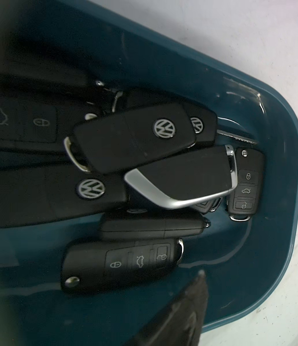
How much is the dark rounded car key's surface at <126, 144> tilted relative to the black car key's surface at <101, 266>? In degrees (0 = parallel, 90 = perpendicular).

11°

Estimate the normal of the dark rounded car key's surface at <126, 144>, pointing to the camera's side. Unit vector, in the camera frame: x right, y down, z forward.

[-0.04, 0.02, -1.00]

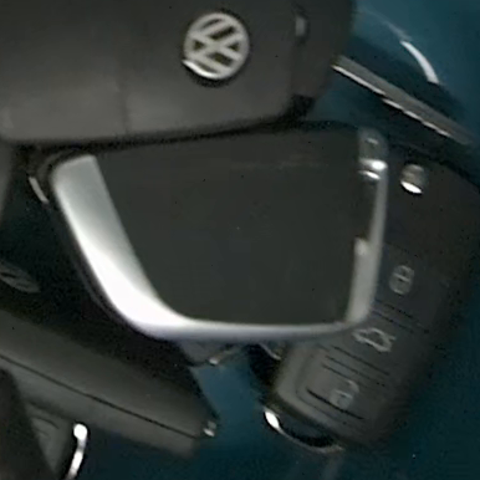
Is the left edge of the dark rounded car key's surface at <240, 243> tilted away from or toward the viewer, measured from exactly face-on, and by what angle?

40° toward

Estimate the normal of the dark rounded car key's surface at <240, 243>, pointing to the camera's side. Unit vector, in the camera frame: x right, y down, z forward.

[0.61, 0.28, -0.74]

